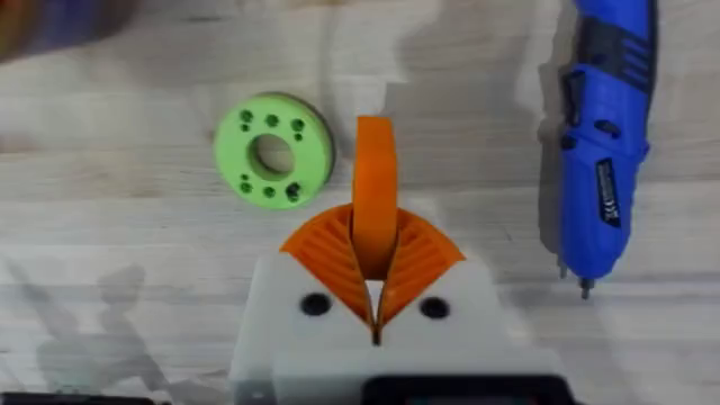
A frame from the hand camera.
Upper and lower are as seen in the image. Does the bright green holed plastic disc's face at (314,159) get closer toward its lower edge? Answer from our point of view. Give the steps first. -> Normal (right, down, forward): x=-0.12, y=0.42, z=-0.90
Result: nope
